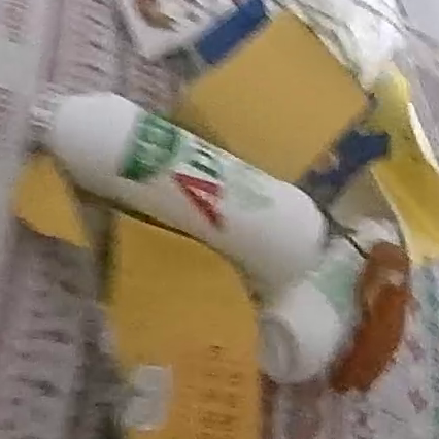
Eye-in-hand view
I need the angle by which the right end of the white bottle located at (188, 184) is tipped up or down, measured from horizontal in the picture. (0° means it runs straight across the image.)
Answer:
down by 29 degrees
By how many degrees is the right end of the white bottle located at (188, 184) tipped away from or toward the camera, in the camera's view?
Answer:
away by 6 degrees
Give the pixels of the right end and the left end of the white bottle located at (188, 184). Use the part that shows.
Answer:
(319, 261) and (51, 116)
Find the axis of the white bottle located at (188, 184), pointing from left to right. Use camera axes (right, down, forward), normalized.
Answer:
x=0.88, y=0.45, z=0.17
